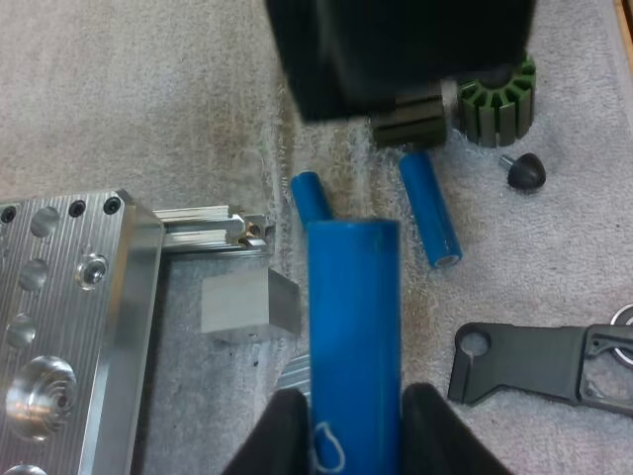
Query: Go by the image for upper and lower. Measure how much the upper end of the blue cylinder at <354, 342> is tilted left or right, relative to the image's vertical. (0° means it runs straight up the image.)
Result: 0°
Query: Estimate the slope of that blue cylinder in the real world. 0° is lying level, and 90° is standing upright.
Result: 25°
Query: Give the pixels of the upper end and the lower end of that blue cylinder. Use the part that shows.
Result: <353, 220> and <354, 474>
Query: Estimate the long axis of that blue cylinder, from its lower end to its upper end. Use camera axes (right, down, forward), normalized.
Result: [-0.01, -1.00, -0.06]
